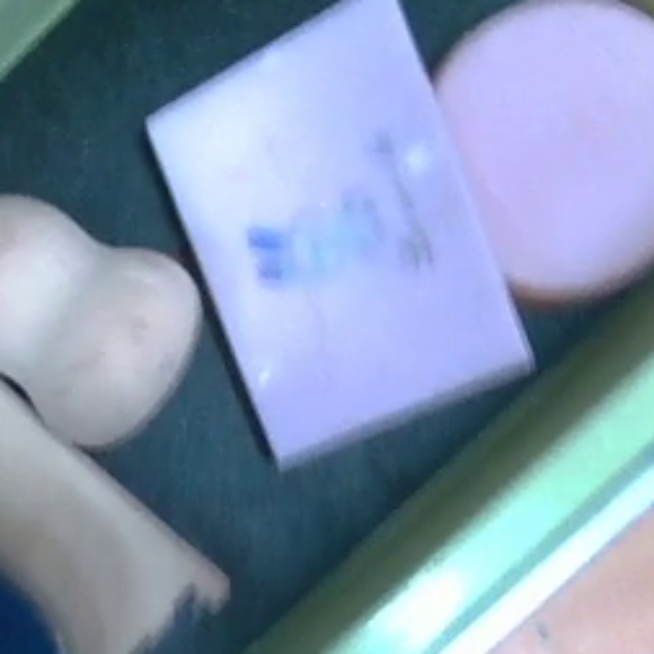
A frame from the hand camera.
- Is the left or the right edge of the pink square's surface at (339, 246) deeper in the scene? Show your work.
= Normal (right, down, forward): [-0.22, -0.02, -0.97]
Result: Left
